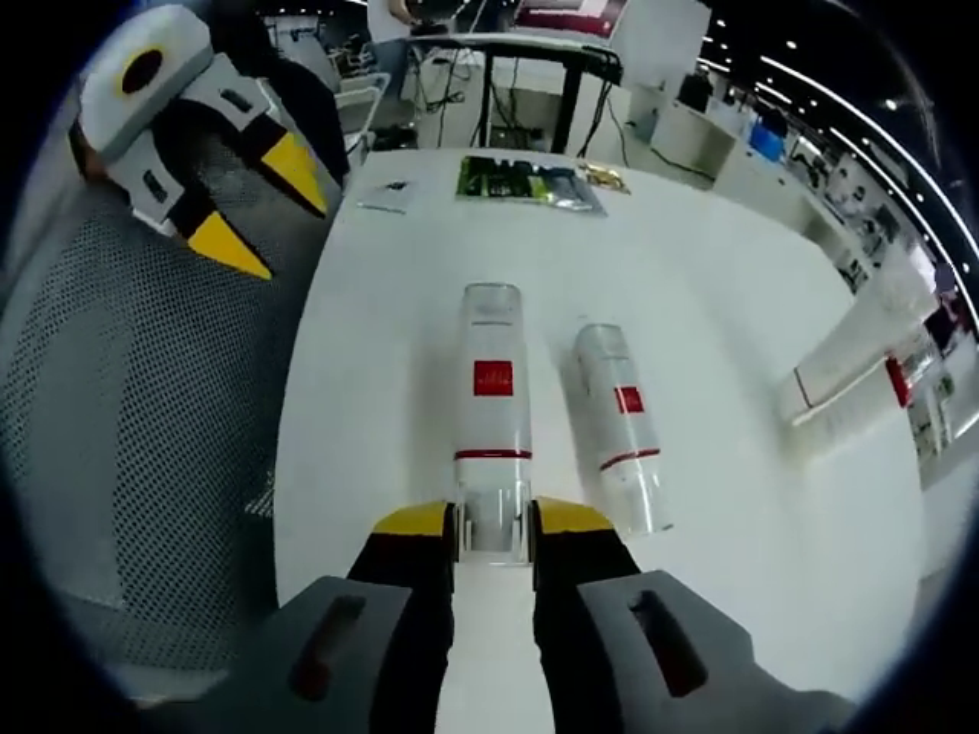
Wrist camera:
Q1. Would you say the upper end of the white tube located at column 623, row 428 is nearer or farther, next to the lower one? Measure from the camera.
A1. farther

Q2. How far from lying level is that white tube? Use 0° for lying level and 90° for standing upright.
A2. 3°

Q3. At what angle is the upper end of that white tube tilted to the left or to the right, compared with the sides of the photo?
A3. 12° to the left

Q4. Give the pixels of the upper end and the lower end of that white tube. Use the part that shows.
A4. column 596, row 322 and column 640, row 535

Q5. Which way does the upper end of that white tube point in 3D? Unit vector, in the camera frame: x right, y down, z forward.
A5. (-0.07, -0.88, 0.46)

